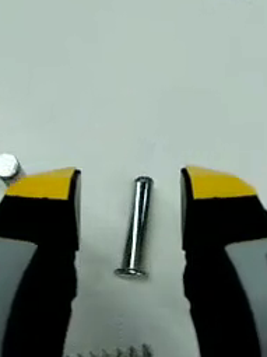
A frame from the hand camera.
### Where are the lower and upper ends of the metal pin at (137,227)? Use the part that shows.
(129,277) and (145,176)

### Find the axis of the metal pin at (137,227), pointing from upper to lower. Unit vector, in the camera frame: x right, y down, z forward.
(-0.14, 0.86, -0.49)

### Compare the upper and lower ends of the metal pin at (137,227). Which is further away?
upper

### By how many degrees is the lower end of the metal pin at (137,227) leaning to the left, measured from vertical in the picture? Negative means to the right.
9

